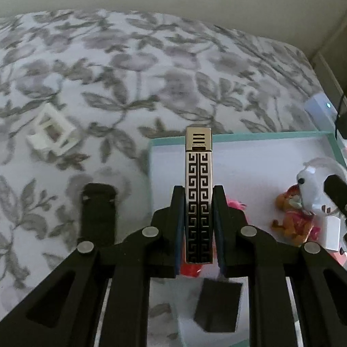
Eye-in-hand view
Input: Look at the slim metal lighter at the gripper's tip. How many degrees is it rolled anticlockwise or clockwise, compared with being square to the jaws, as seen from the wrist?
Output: Clockwise by 1°.
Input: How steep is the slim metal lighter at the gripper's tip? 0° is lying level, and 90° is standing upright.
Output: 7°.
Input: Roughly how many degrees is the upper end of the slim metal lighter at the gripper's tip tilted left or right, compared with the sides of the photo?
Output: Right by 1°.
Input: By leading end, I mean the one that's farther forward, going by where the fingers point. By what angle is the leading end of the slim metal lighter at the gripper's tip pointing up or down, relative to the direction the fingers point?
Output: Up by 53°.
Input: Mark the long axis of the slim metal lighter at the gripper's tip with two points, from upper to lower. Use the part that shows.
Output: (x=199, y=127) and (x=197, y=264)
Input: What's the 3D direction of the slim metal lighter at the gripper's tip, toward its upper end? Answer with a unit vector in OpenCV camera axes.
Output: (0.04, -0.98, 0.20)
